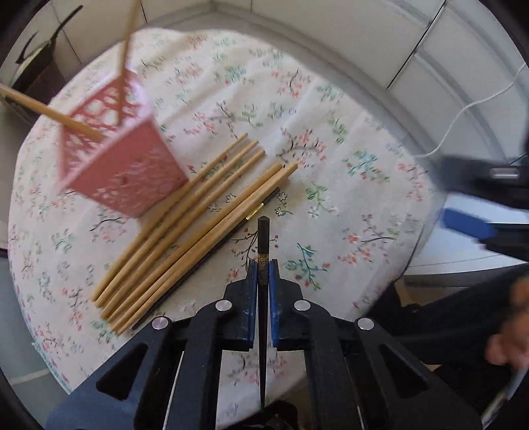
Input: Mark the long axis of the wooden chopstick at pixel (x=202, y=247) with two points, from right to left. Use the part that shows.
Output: (x=295, y=163) and (x=115, y=333)
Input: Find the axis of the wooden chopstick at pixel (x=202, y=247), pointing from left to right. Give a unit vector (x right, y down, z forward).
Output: (0.71, -0.67, 0.23)
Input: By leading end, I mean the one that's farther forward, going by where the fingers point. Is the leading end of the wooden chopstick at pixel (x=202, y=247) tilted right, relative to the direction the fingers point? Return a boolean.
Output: True
